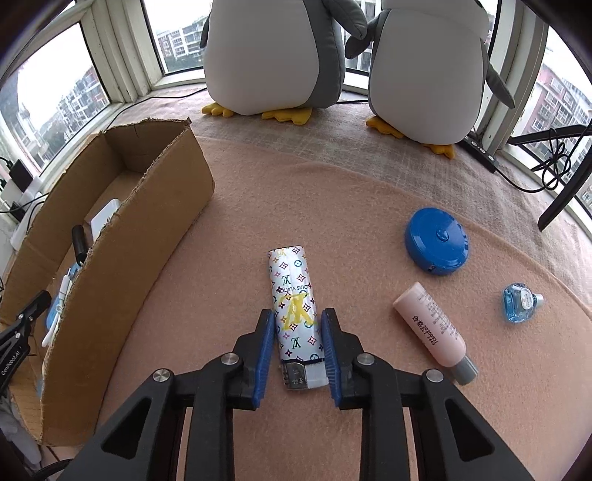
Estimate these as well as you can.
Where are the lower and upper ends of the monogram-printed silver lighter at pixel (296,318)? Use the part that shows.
(305,389) and (287,246)

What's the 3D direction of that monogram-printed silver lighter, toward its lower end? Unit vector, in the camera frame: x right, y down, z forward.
[0.12, 0.85, -0.51]

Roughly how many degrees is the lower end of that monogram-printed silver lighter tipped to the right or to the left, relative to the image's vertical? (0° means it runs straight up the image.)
right by 7 deg

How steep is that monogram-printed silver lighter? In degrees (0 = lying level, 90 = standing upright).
0 deg

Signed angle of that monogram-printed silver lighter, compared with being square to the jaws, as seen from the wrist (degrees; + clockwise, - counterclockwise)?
-10

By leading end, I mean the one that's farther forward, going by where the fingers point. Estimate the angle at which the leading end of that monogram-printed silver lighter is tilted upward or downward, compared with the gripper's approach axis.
up by 48 deg

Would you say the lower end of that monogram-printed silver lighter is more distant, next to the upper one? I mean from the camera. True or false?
false

